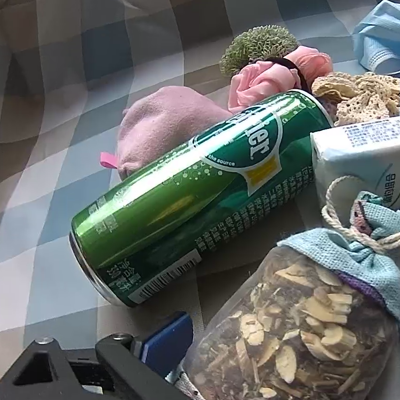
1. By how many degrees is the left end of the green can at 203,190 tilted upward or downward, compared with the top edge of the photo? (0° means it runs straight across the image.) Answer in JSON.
{"direction": "down", "degrees": 36}
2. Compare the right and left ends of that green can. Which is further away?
Right
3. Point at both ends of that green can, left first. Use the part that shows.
89,281 and 324,108
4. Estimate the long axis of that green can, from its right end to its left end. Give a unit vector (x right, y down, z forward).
[-0.80, 0.59, -0.13]
